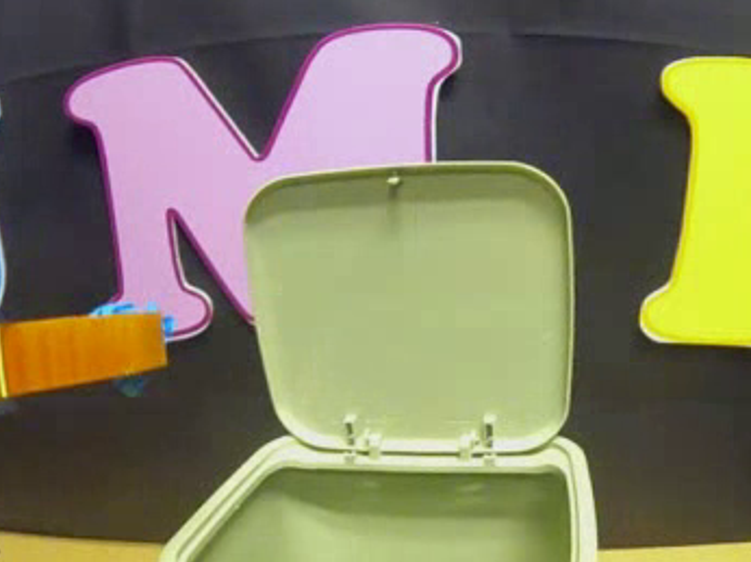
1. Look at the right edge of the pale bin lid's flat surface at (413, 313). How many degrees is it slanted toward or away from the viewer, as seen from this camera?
12° toward.
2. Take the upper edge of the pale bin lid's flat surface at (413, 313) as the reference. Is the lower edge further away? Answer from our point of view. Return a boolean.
True
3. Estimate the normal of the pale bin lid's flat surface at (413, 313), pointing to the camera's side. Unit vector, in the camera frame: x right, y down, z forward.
x=-0.25, y=0.24, z=-0.94
